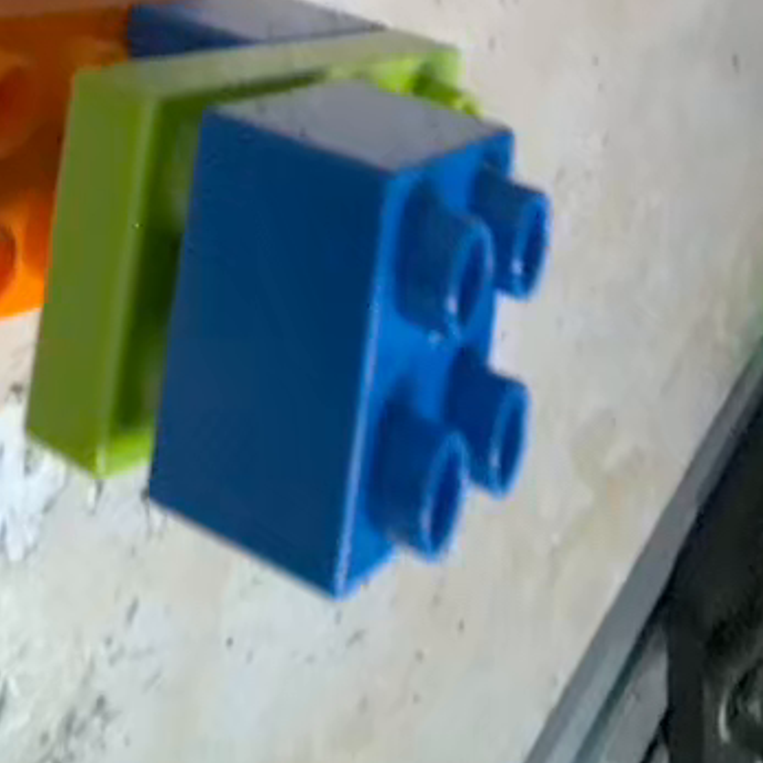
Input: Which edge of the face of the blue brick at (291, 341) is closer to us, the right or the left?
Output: right
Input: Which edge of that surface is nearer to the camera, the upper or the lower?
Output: upper
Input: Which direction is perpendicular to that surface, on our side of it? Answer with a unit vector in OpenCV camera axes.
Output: [-0.35, 0.25, -0.90]
